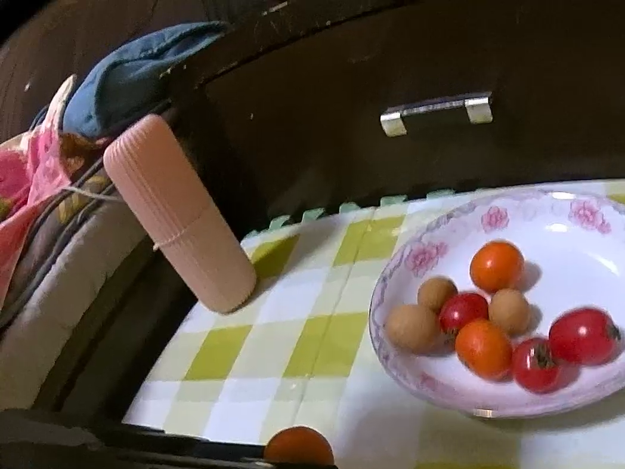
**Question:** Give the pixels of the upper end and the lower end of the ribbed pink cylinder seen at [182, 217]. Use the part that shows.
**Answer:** [134, 124] and [237, 309]

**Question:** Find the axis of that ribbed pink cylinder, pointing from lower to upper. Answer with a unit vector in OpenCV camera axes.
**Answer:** [-0.37, -0.81, -0.45]

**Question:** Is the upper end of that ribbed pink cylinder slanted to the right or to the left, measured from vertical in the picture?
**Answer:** to the left

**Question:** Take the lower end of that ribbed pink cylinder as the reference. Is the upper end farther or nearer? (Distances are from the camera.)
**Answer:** nearer

